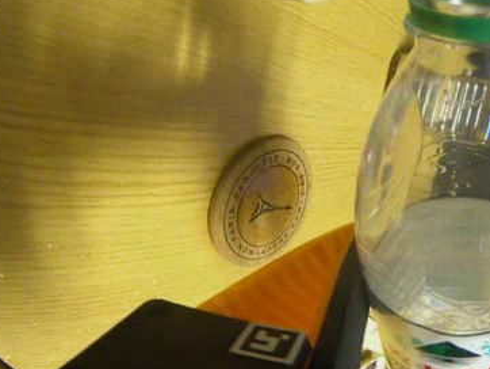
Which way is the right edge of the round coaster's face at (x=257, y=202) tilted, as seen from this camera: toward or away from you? Away from me
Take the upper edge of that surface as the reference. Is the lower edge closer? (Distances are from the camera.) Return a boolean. False
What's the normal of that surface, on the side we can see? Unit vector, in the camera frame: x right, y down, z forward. [0.72, 0.32, -0.62]
